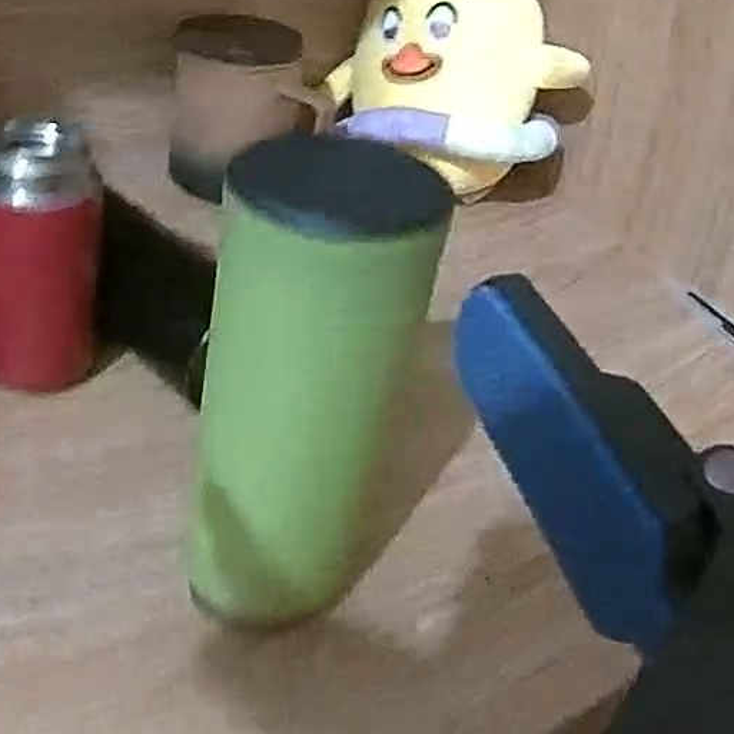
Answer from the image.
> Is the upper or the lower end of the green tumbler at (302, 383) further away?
The lower end
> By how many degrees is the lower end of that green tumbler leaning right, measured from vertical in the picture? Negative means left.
-9
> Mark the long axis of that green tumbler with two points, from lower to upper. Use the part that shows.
(254, 627) and (335, 135)
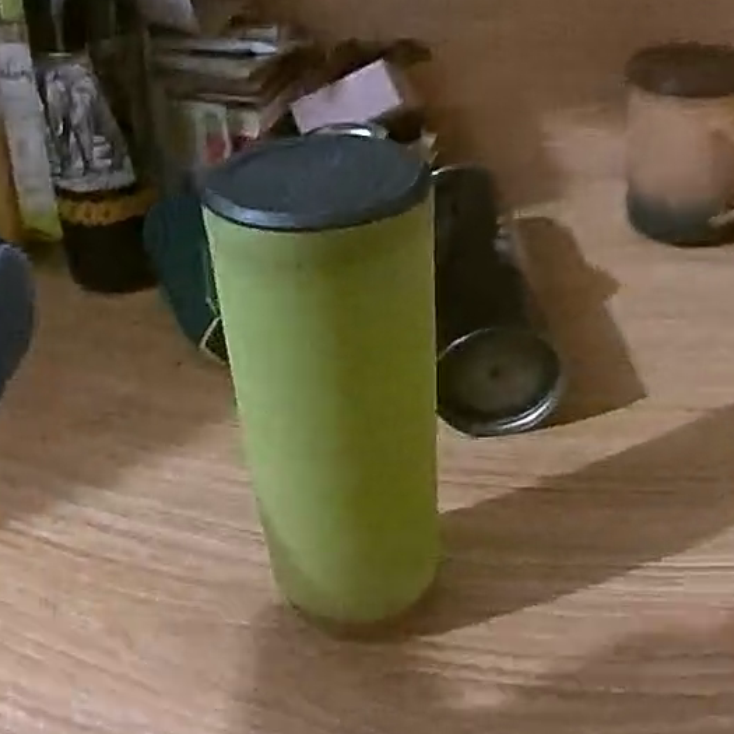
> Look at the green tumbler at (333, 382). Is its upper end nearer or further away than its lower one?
Nearer
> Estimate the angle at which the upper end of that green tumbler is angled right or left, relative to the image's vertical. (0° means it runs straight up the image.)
6° left
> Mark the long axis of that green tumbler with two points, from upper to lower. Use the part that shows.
(309, 134) and (363, 625)
